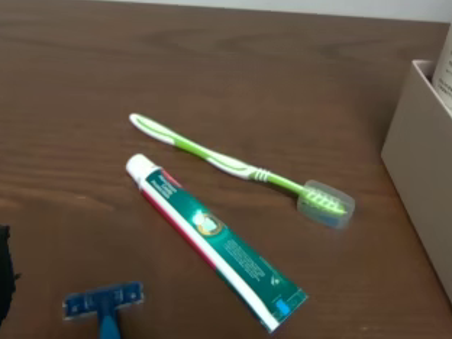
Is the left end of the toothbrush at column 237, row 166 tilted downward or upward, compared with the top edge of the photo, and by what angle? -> 23° up.
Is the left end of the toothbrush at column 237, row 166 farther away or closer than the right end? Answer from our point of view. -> Farther away.
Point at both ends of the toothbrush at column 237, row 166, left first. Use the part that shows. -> column 127, row 120 and column 351, row 213
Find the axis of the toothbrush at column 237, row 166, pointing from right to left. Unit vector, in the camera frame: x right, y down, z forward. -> x=-0.86, y=-0.36, z=0.35
